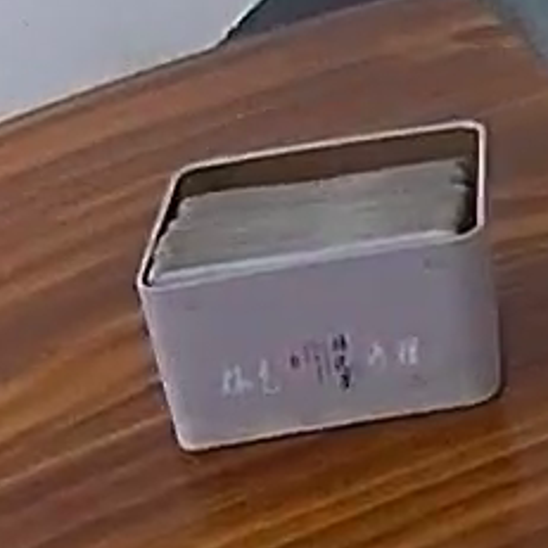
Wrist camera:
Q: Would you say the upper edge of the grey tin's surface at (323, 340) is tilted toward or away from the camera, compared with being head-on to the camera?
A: Toward
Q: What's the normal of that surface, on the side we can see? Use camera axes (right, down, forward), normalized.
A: x=-0.10, y=0.49, z=-0.87
